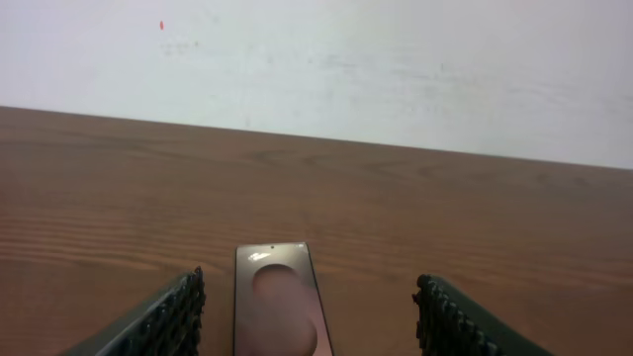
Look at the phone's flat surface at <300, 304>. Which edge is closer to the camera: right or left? left
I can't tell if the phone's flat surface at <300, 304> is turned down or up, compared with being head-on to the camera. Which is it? up
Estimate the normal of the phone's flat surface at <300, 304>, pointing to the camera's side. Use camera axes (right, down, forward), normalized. (0.19, -0.82, -0.54)
